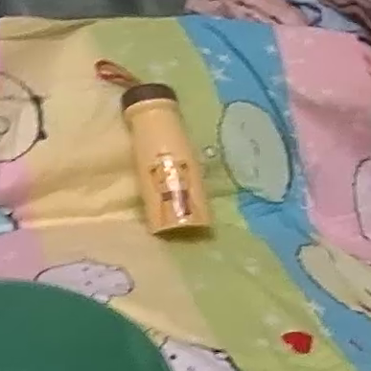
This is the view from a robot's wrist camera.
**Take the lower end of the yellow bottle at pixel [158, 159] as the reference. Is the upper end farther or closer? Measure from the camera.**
farther

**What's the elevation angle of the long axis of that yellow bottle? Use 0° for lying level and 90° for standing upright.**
53°

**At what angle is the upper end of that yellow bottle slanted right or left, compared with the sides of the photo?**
13° left

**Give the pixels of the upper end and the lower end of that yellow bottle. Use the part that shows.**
[137, 82] and [174, 237]

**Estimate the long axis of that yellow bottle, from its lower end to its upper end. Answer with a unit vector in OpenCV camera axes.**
[-0.16, -0.94, 0.30]

